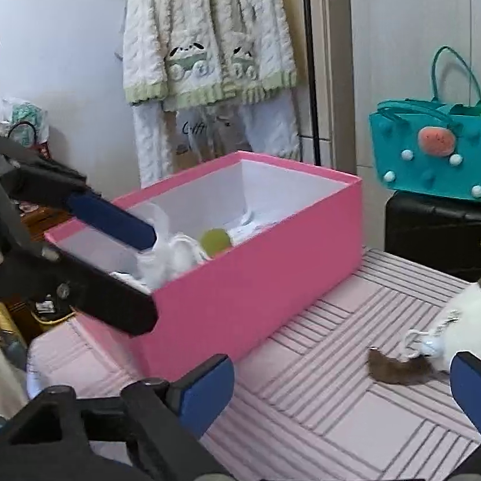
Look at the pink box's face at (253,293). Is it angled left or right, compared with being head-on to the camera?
right
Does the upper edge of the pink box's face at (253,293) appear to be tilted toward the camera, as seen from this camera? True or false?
true
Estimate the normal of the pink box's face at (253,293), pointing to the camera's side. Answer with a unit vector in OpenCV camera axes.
(0.66, 0.27, -0.71)
